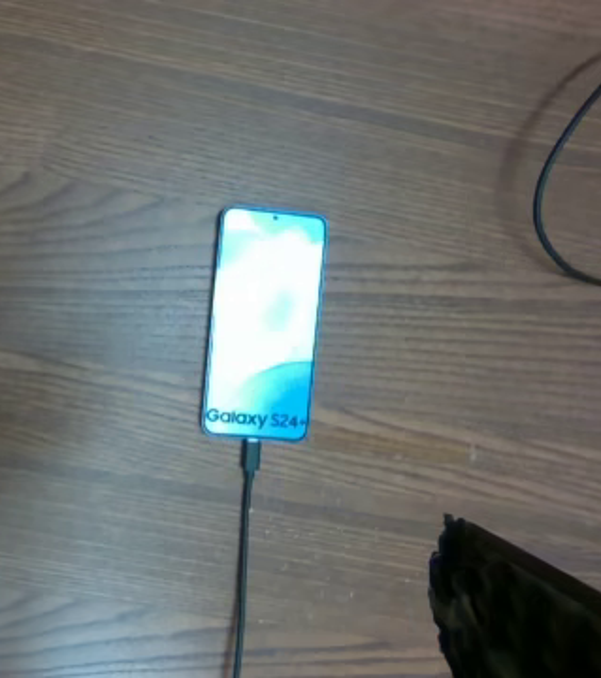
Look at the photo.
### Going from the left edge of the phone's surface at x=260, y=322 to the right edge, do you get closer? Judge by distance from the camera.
No

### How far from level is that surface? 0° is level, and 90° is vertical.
2°

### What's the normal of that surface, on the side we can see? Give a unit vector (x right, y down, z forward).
[0.34, 0.02, -0.94]

